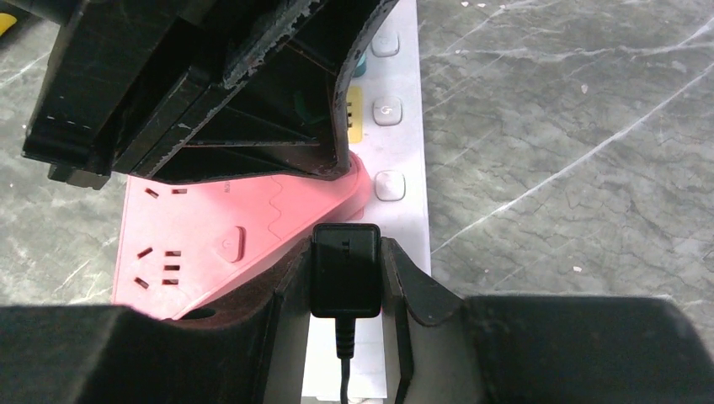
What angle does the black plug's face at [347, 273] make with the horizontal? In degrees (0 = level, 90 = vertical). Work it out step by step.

Normal (right, down, forward): x=0.00, y=-0.22, z=-0.97
Up: x=-0.15, y=-0.20, z=-0.97
Result: 9°

